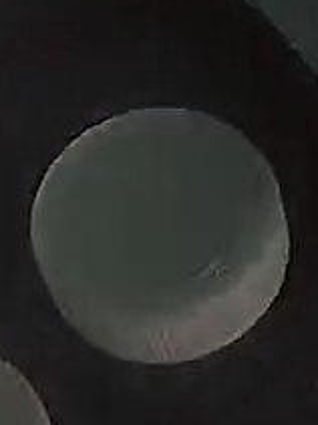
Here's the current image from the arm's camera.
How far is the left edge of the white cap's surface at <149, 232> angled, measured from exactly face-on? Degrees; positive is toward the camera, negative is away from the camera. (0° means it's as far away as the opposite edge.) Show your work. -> Normal (right, down, forward): x=-0.09, y=-0.32, z=-0.94
Result: -6
